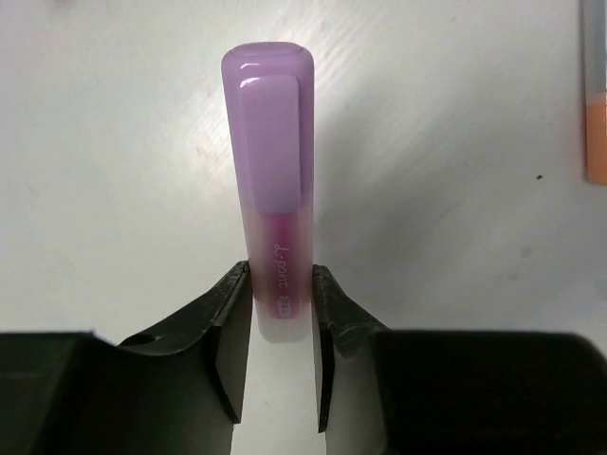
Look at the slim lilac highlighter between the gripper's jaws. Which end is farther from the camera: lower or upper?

lower

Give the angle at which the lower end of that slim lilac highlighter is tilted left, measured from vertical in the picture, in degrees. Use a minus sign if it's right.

-4

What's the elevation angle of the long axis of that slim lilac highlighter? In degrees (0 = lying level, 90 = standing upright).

23 degrees

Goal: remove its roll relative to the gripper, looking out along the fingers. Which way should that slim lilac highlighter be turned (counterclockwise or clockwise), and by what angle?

turn it 1 degree clockwise

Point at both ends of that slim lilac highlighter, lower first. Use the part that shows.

(286, 337) and (266, 42)

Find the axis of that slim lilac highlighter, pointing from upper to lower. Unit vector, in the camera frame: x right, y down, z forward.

x=0.01, y=0.80, z=0.60

